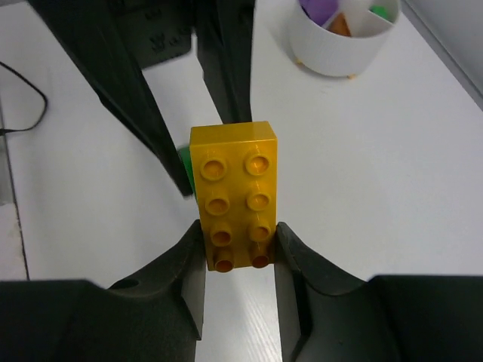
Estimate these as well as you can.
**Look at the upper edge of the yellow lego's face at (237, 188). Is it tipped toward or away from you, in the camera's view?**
toward

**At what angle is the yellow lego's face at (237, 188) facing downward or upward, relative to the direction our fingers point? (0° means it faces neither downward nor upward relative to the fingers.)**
20° up

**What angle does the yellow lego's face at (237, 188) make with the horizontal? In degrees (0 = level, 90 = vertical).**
50°

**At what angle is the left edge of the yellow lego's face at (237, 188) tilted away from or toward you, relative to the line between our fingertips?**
7° toward

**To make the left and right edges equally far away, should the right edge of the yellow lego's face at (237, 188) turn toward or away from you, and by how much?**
turn it 6° toward me

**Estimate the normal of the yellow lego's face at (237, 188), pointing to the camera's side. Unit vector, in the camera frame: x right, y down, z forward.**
[0.11, 0.47, -0.88]

